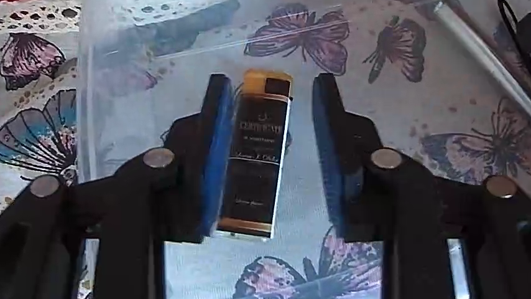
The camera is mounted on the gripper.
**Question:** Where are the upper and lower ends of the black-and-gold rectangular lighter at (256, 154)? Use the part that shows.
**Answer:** (268, 70) and (243, 236)

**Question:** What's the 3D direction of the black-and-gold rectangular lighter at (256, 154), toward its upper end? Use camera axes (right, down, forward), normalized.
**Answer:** x=0.13, y=-0.95, z=0.29

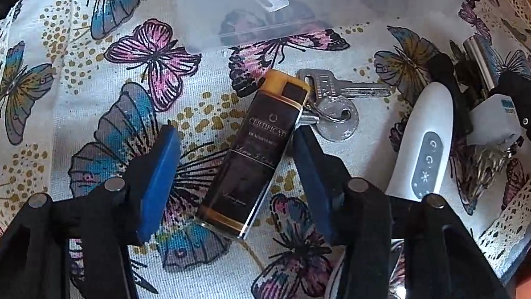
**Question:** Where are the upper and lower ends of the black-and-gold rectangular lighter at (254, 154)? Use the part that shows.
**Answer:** (289, 75) and (216, 231)

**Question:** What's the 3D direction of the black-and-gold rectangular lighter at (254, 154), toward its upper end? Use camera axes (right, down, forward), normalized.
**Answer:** x=0.38, y=-0.88, z=0.28

